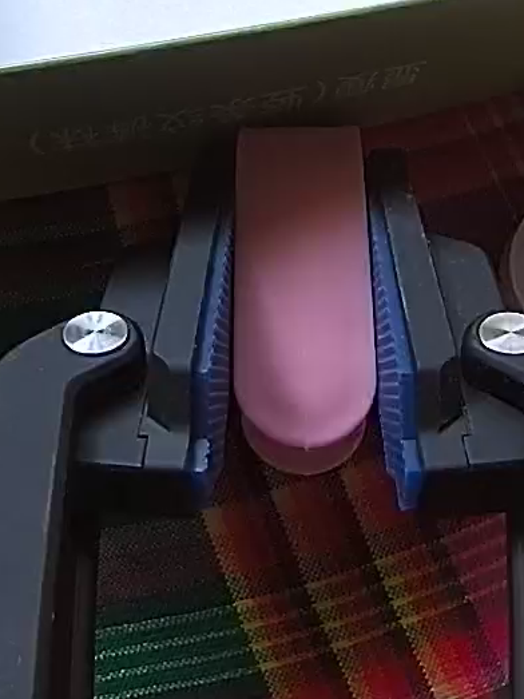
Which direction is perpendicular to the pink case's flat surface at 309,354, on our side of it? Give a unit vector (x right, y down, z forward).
[0.09, -0.11, -0.99]
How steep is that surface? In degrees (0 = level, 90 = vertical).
7 deg
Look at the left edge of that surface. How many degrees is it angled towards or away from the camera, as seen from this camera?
towards by 8 deg
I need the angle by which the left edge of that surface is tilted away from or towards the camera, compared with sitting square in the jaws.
towards by 7 deg
